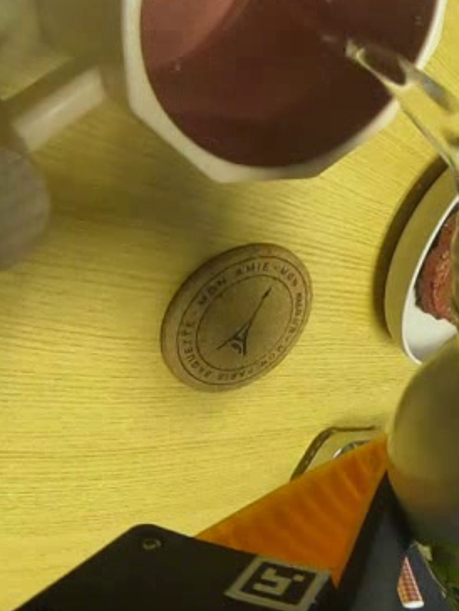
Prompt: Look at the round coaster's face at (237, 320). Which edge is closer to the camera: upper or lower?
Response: The upper edge

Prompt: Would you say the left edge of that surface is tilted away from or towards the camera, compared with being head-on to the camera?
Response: Towards the camera

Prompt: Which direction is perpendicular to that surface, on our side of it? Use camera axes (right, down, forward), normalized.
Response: [0.47, 0.49, -0.73]

